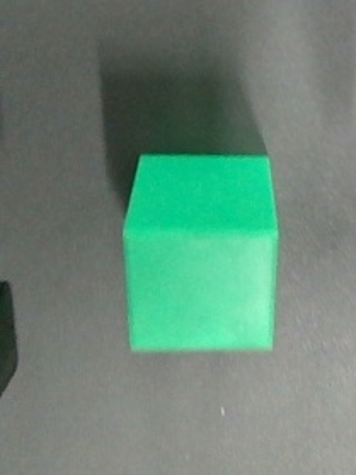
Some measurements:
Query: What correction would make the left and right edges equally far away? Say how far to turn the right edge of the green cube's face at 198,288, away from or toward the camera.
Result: Turn it 7° away from the camera.
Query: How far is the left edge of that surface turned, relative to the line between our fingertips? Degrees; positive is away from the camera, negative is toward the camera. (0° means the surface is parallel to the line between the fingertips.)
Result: 2
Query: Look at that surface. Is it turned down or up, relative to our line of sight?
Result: Down.
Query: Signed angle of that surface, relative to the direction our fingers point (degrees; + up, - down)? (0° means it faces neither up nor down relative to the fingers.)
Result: -13
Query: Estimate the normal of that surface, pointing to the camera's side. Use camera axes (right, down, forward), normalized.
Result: [-0.13, 0.52, -0.84]
